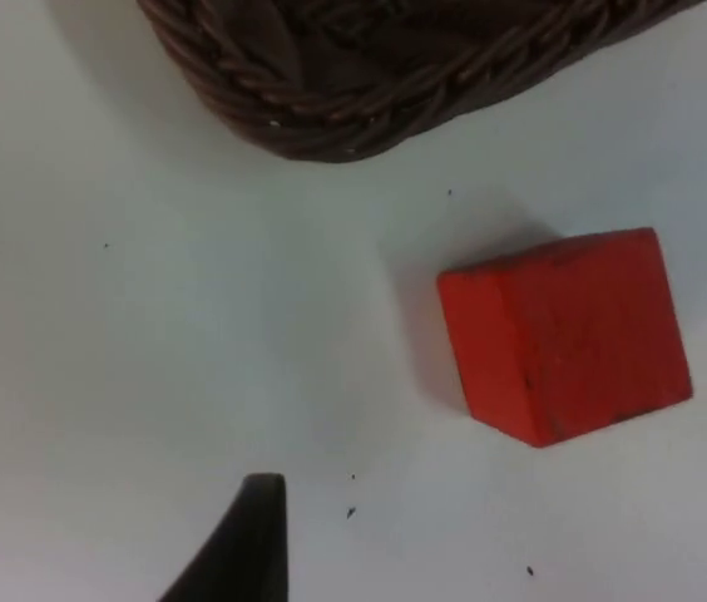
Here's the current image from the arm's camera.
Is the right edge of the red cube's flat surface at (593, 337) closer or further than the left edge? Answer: Further.
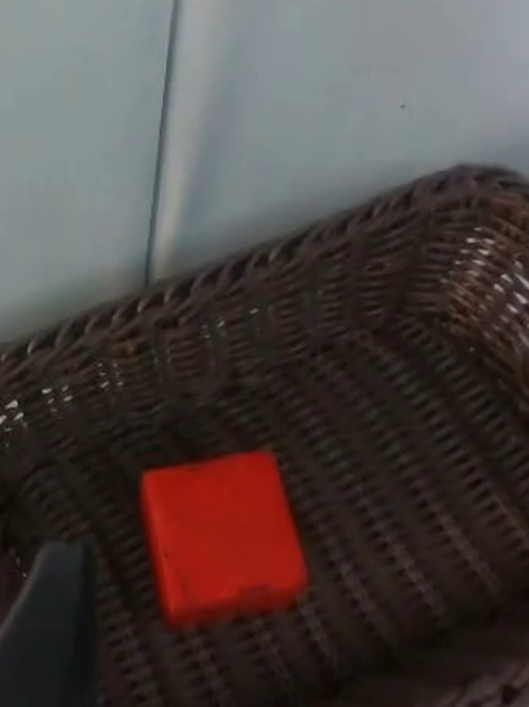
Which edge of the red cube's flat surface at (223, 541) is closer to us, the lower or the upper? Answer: The lower edge.
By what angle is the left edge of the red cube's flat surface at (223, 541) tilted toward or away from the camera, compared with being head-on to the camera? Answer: 7° toward the camera.
